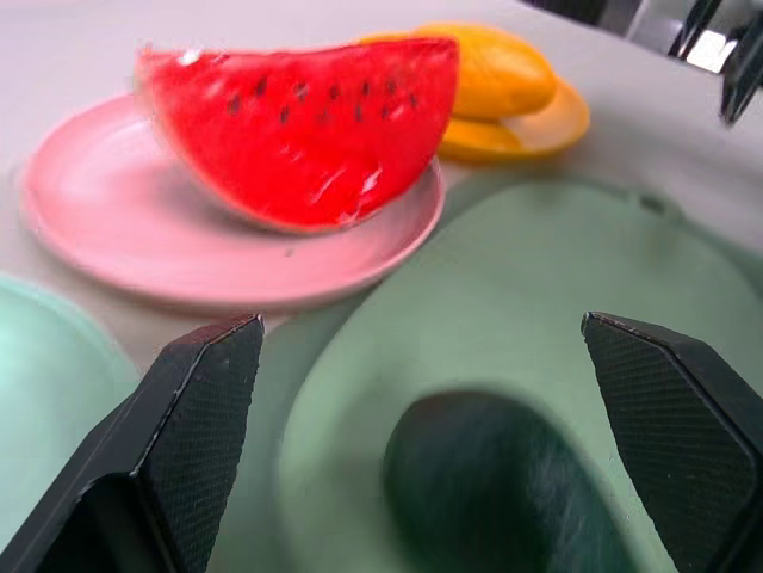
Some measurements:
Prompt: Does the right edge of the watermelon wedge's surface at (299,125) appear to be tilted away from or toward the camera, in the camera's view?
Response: away

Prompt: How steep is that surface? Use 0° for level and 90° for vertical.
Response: 65 degrees

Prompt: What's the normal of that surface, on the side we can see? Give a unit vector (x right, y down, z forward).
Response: [0.50, 0.33, -0.80]

